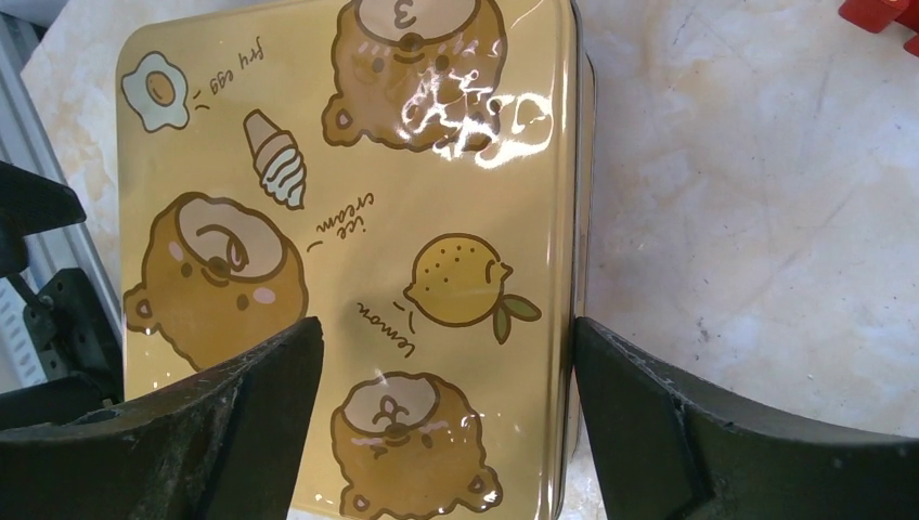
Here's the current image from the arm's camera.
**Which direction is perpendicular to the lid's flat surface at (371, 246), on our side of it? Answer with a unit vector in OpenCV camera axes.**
x=-0.34, y=0.08, z=-0.94

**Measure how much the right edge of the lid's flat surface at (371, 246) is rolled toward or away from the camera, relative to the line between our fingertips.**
Toward by 20 deg.

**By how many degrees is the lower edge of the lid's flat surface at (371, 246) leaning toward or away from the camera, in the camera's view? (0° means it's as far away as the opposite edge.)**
Away by 4 deg.

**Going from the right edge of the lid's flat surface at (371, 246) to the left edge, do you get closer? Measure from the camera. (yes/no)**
No.

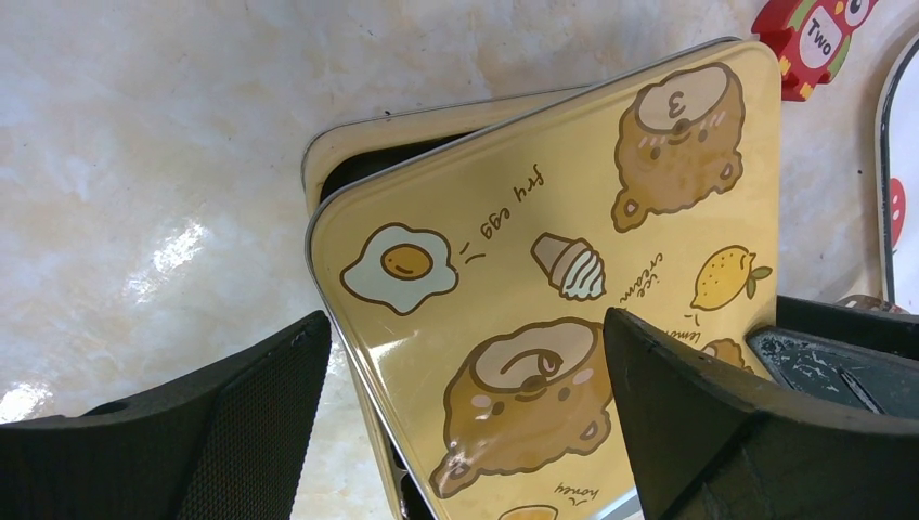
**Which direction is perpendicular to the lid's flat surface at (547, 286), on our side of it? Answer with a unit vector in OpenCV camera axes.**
x=0.35, y=0.32, z=-0.88

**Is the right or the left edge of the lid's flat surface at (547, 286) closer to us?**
Left.

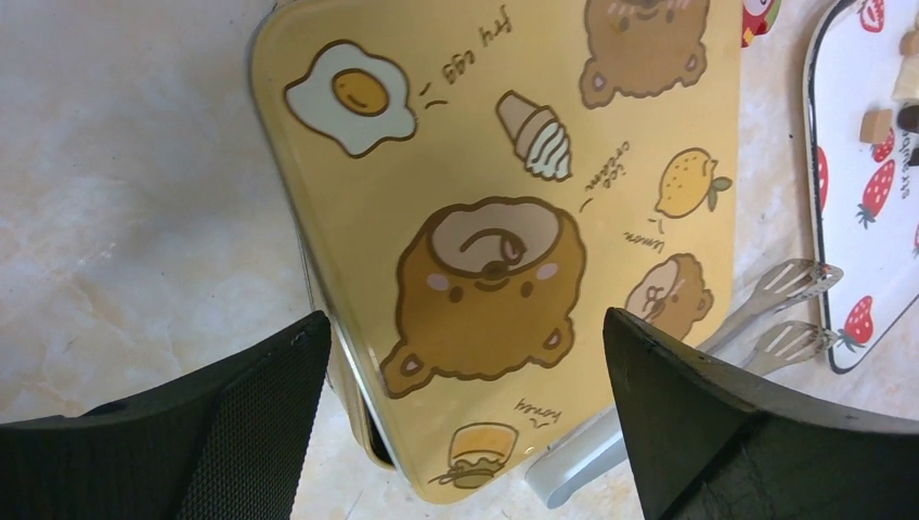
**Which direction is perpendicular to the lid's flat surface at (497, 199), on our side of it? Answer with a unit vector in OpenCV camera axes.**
x=0.43, y=0.24, z=-0.87

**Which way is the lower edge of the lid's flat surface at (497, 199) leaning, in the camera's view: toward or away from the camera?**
Away.

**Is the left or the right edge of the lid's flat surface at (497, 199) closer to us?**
Left.

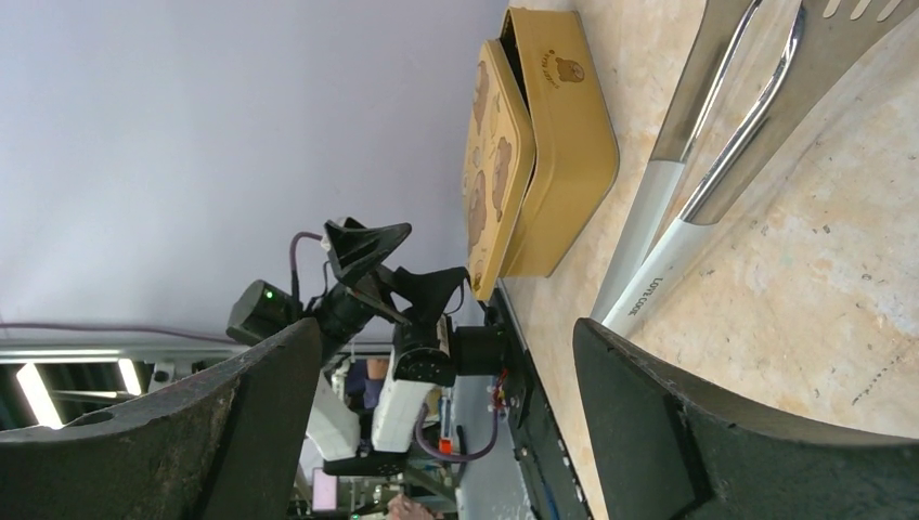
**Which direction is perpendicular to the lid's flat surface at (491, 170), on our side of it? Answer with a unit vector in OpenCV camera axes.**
x=-0.99, y=-0.02, z=-0.16

